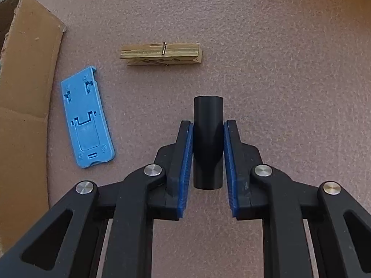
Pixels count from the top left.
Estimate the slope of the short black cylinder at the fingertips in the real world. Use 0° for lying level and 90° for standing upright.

12°

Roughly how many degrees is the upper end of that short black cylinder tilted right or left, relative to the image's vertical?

0°

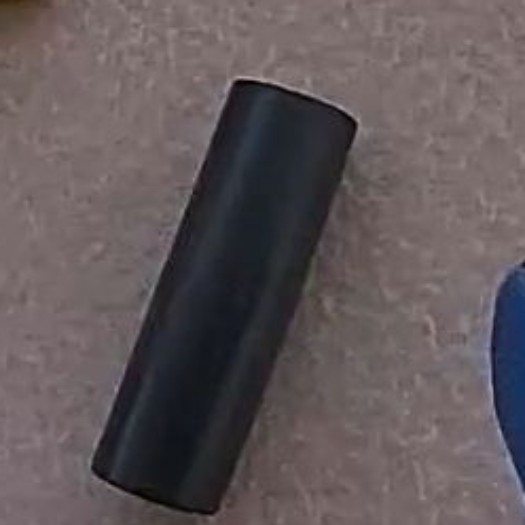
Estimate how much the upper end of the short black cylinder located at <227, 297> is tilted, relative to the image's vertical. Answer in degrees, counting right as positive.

19

